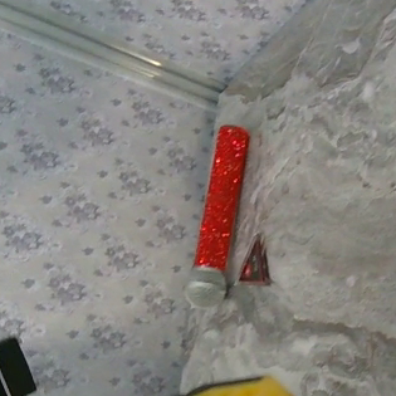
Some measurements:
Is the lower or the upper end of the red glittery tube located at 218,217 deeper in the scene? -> upper
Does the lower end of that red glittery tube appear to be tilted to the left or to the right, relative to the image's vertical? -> left
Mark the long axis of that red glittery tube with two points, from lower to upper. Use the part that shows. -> 201,306 and 236,126
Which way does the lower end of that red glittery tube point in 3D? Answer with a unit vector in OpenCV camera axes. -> x=-0.20, y=0.93, z=-0.32
